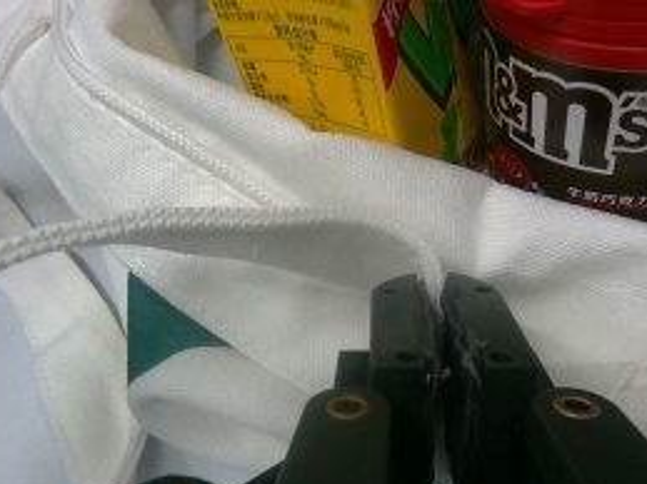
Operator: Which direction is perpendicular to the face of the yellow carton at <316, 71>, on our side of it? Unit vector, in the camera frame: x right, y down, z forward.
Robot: [-0.51, 0.72, -0.47]
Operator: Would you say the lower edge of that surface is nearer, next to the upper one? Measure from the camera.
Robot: no
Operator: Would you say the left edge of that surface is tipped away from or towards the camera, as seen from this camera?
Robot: away
